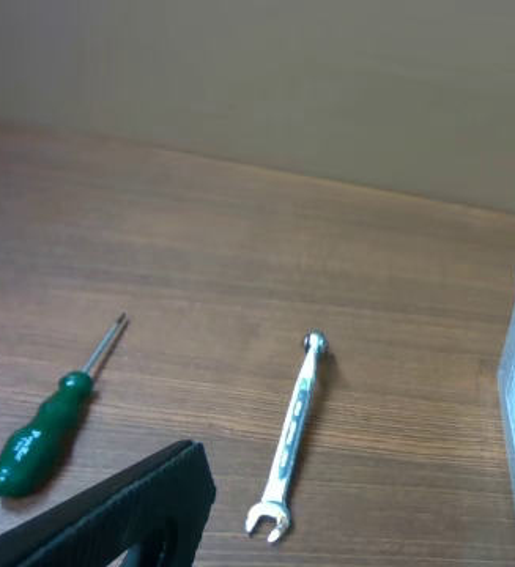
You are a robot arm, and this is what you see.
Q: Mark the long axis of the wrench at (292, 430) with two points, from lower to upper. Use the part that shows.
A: (262, 541) and (318, 331)
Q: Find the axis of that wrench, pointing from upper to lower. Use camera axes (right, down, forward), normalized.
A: [-0.26, 0.61, -0.74]
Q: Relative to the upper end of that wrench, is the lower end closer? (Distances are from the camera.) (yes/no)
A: Yes
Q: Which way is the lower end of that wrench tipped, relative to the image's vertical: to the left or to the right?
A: To the left
